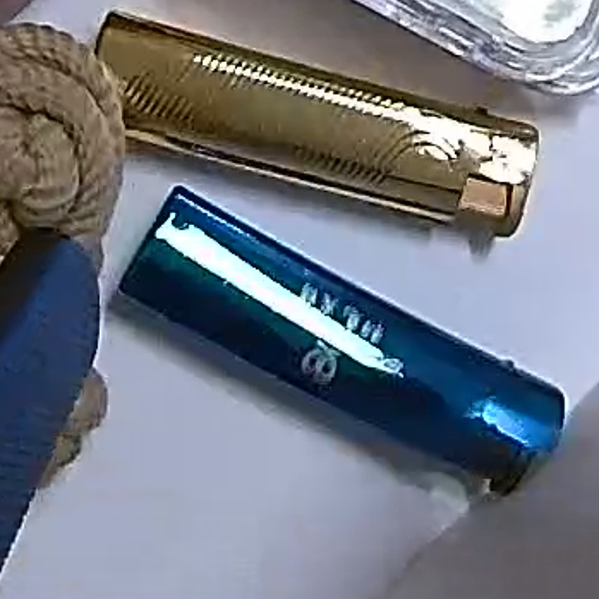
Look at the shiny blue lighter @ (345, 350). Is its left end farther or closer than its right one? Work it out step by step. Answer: Ends: left (146, 234); right (549, 454)
Axis, right to left (right, down, forward): [-0.86, -0.49, -0.11]
Result: closer
